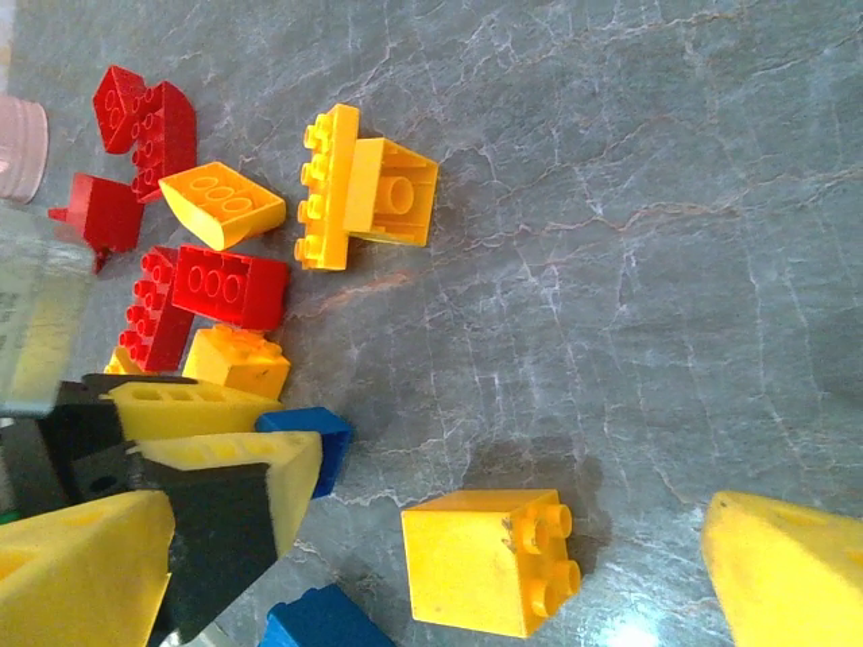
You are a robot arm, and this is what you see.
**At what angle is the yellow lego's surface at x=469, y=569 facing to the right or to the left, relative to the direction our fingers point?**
Left by 40°

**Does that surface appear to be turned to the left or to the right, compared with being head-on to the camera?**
Left

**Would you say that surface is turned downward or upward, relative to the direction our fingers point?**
Up

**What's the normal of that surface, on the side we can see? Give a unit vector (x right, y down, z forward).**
(-0.60, -0.04, -0.80)

